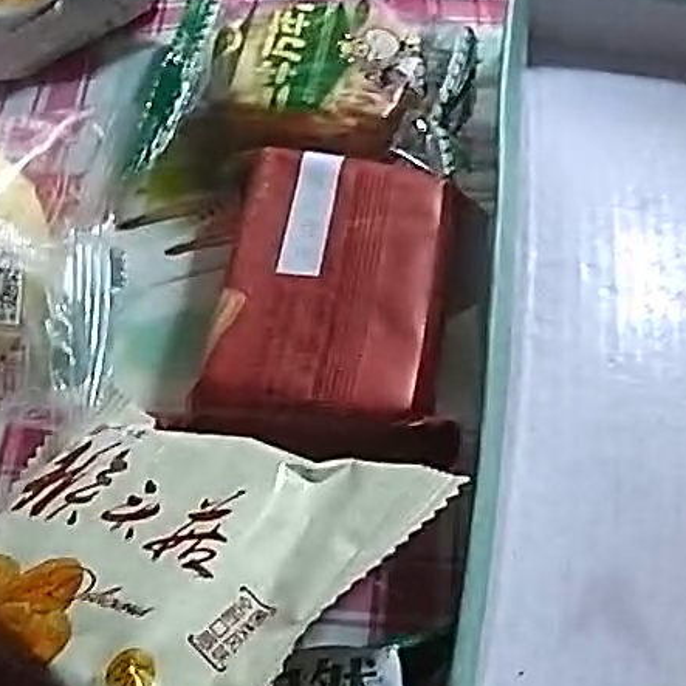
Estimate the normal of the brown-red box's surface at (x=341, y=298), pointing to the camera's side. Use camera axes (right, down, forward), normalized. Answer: [-0.09, -0.55, -0.83]
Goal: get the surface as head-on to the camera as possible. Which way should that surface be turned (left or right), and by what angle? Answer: turn it right by 6°
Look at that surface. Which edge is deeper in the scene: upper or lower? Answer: the upper edge
